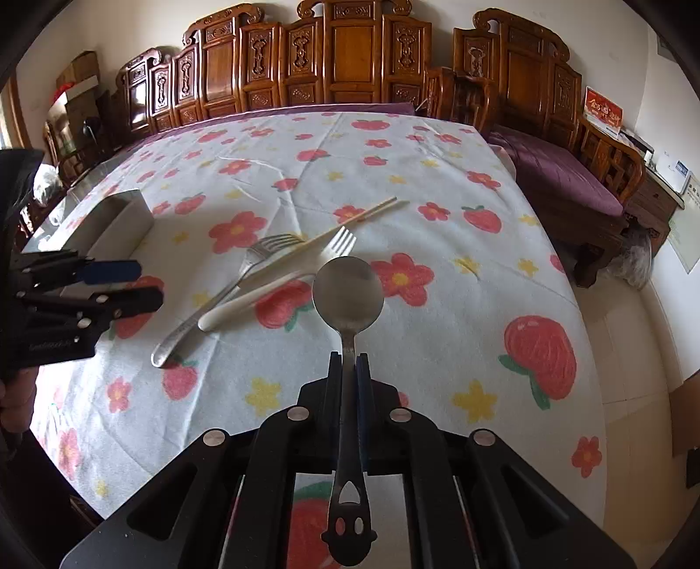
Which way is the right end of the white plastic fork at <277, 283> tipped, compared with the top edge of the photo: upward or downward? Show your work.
Ends: right <357, 240>; left <199, 328>
Result: up
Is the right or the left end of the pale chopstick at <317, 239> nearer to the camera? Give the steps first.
Ends: right <397, 198>; left <240, 285>
Axis, left to right (right, down, forward): (0.77, -0.51, 0.38)
Result: left
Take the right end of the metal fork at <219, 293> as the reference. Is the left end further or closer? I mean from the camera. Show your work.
Ends: left <153, 365>; right <292, 227>
Axis, right to left (right, down, forward): (-0.58, 0.66, -0.47)
Result: closer
